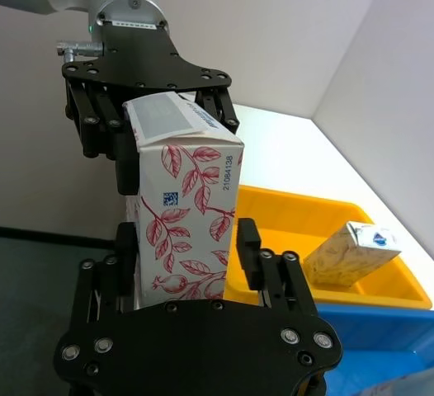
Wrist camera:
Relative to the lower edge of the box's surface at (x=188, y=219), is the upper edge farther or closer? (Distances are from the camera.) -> closer
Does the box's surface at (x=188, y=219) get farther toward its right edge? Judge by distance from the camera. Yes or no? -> yes
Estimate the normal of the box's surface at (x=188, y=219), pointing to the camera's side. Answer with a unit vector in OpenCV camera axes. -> x=0.21, y=0.46, z=-0.86
